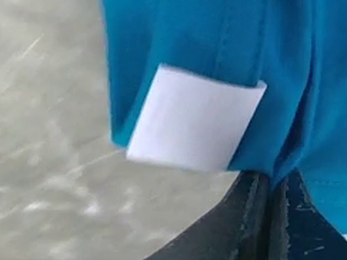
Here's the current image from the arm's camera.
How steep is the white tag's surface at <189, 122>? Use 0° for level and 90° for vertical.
8°

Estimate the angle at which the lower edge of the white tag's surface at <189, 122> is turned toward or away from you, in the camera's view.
35° away

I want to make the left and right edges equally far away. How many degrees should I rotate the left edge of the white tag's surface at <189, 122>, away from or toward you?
Turn it 1° toward me

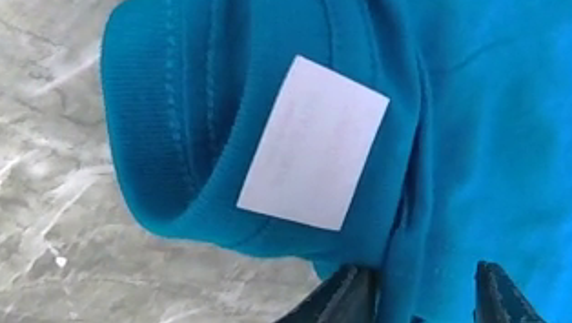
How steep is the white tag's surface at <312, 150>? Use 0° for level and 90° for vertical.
16°

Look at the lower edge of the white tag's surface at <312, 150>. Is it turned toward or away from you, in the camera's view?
Away

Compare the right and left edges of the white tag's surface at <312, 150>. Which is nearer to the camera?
Left

